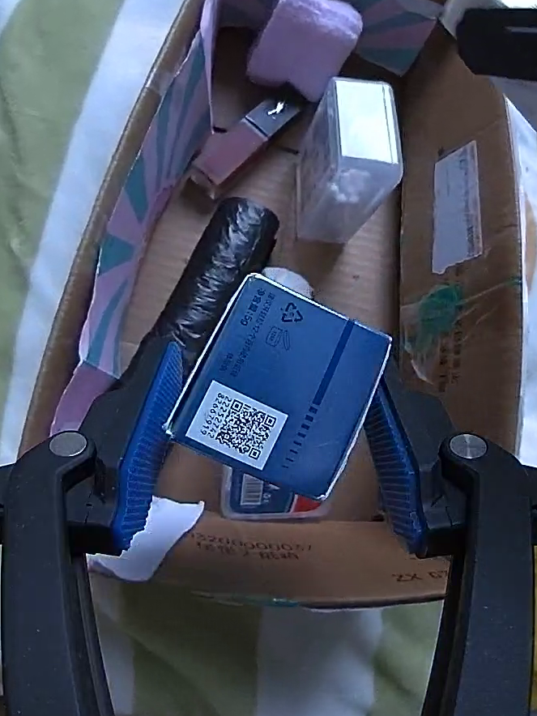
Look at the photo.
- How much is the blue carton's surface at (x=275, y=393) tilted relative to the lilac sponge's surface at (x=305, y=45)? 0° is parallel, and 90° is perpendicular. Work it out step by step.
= Normal (right, down, forward): [0.08, -0.10, -0.99]
Other normal: [-0.16, 0.90, -0.41]
Result: 72 degrees
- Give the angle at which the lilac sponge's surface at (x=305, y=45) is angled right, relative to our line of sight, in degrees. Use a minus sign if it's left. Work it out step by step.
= Normal (right, down, forward): [-0.16, 0.90, -0.41]
Result: -7
